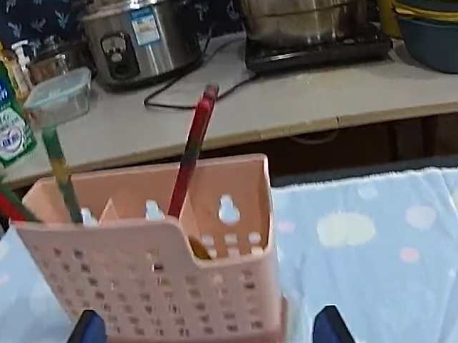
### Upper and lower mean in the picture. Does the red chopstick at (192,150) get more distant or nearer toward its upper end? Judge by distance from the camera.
nearer

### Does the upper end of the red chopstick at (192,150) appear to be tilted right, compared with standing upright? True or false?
true

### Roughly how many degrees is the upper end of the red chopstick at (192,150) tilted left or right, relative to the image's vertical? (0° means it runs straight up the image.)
17 deg right

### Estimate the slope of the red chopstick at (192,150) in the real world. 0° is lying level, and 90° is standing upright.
61 deg

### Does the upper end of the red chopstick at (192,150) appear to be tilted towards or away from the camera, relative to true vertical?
towards

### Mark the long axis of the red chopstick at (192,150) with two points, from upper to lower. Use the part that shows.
(212,84) and (172,217)

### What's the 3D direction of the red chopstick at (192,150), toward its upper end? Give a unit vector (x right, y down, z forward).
[0.29, -0.76, -0.58]

